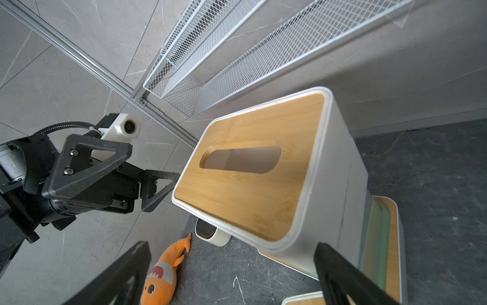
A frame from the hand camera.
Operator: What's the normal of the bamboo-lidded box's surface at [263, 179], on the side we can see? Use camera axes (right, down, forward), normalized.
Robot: (-0.62, -0.53, -0.57)
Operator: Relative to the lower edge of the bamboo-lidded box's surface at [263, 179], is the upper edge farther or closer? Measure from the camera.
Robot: Farther
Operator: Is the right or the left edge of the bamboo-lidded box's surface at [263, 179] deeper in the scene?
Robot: Left
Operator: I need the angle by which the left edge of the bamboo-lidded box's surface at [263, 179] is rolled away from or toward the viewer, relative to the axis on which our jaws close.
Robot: Away by 41 degrees
